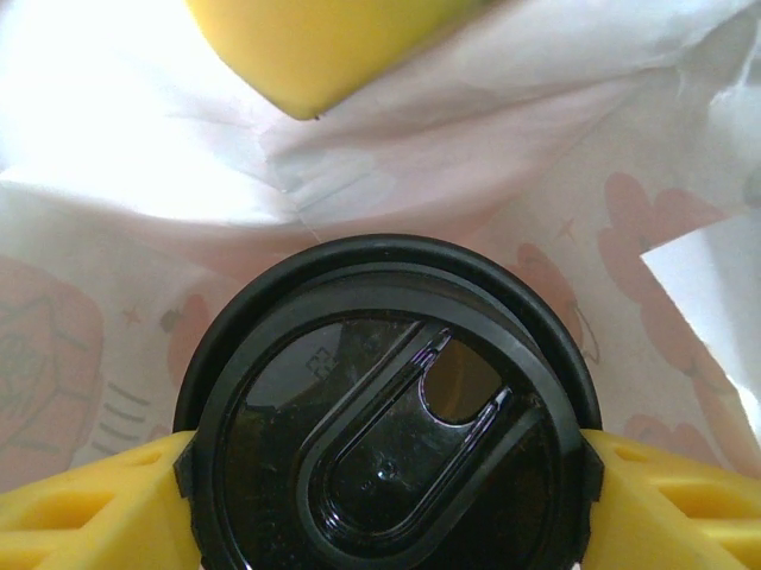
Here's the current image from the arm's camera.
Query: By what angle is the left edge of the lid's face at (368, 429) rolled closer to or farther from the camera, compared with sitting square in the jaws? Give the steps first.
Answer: Normal (right, down, forward): [0.00, -0.02, -1.00]
Line between the fingertips: [1.00, -0.02, -0.02]
Result: 1 degree closer to the camera
